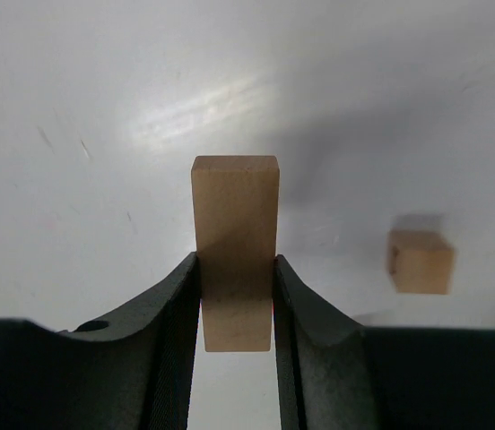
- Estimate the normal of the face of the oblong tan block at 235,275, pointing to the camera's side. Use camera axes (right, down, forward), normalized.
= (0.02, 0.43, -0.90)
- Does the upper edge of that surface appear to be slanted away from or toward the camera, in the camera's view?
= Toward the camera
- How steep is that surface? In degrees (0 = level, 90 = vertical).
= 9°
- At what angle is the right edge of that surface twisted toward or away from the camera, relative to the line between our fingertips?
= 2° away from the camera
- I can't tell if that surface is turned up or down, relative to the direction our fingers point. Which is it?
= Up
